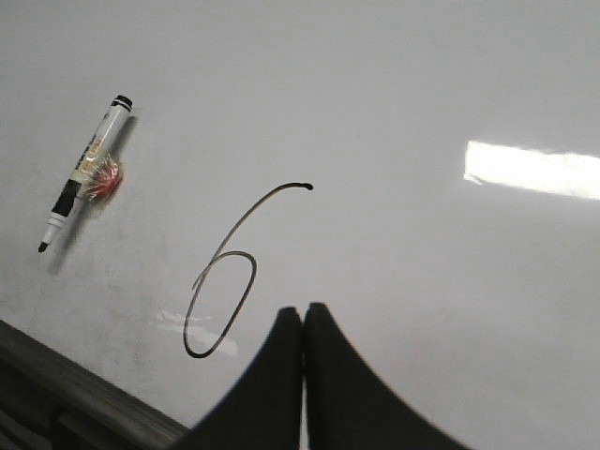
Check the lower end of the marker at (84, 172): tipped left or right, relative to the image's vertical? Left.
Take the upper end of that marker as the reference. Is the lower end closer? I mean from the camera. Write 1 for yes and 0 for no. 1
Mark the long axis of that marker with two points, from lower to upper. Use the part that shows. (39, 251) and (126, 97)
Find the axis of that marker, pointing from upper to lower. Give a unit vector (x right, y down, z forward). x=-0.37, y=0.90, z=-0.23
